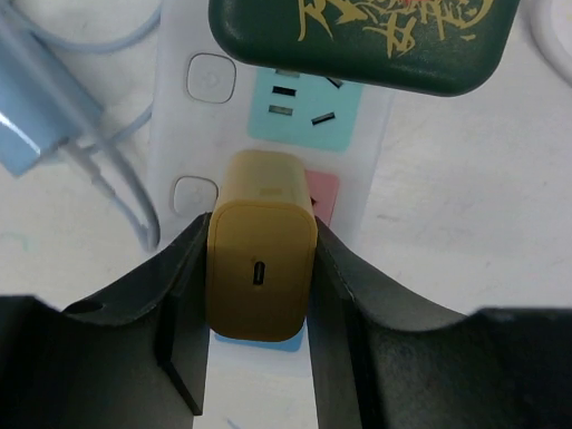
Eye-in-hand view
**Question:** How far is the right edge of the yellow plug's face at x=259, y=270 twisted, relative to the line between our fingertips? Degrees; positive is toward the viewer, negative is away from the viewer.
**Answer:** 0

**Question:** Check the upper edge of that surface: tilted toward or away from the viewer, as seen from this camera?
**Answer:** Toward

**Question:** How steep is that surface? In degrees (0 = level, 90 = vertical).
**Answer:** 6°

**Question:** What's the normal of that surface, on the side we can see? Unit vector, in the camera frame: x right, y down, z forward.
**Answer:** [0.05, 0.31, -0.95]

